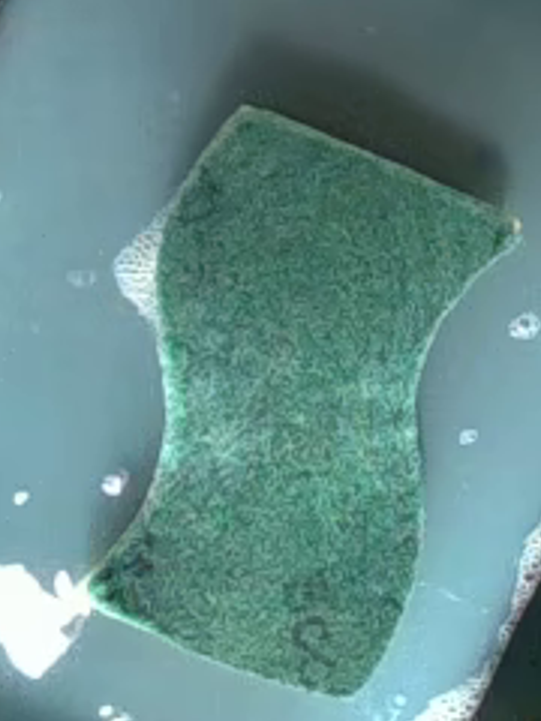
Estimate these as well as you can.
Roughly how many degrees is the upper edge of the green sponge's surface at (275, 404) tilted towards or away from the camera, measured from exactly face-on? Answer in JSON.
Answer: {"direction": "towards", "degrees": 7}
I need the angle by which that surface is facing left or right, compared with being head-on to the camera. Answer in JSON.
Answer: {"direction": "right", "degrees": 1}
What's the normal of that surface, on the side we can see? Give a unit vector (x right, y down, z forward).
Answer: [0.01, 0.07, -1.00]
